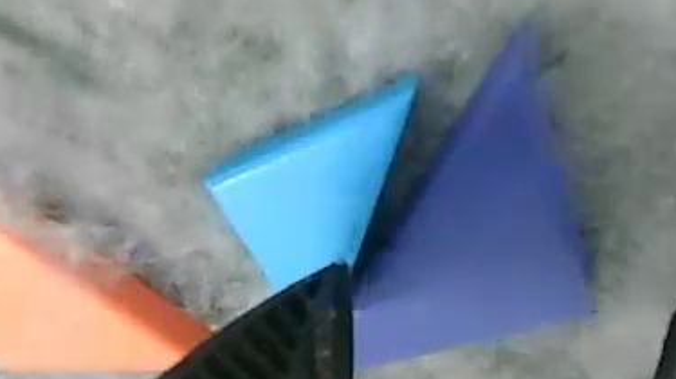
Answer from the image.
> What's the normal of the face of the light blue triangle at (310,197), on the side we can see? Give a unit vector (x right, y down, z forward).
(-0.10, 0.54, -0.83)
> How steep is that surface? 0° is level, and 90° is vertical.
3 deg
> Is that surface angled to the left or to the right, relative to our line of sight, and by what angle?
9 deg left
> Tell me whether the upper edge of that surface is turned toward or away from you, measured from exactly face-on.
Toward
